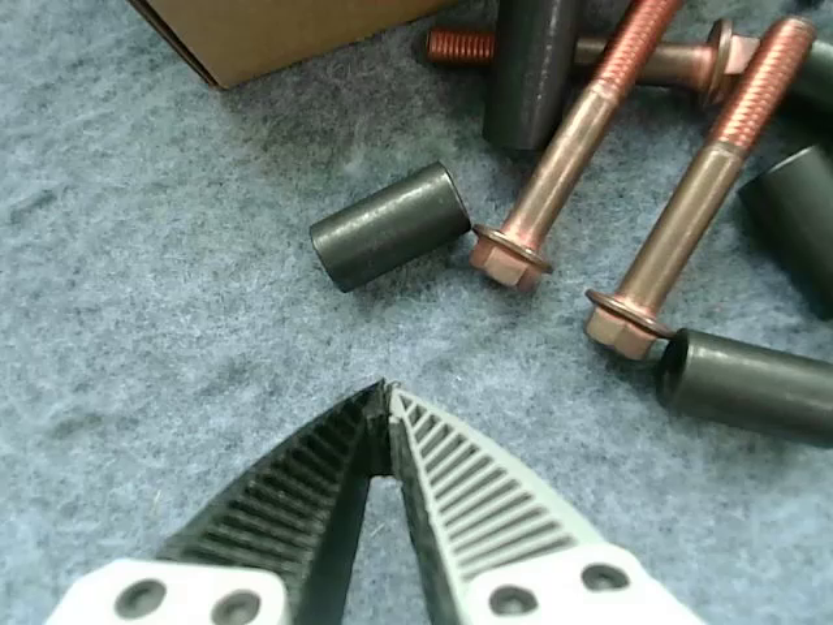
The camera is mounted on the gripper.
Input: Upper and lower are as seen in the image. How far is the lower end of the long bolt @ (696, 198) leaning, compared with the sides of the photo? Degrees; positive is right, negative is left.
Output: -31
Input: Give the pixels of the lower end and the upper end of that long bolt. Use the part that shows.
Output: (607, 346) and (800, 19)
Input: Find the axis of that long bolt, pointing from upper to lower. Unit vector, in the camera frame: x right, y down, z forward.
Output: [-0.48, 0.87, 0.11]
